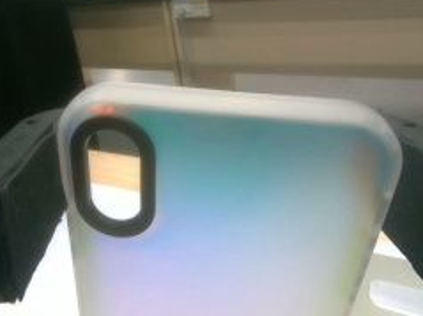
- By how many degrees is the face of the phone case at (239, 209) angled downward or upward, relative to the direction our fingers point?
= 4 degrees down.
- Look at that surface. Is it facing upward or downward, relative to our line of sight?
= Down.
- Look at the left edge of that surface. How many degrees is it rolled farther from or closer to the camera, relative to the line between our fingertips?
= 4 degrees farther.
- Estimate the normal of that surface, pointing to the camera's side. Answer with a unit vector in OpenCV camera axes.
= (0.00, 0.49, -0.87)
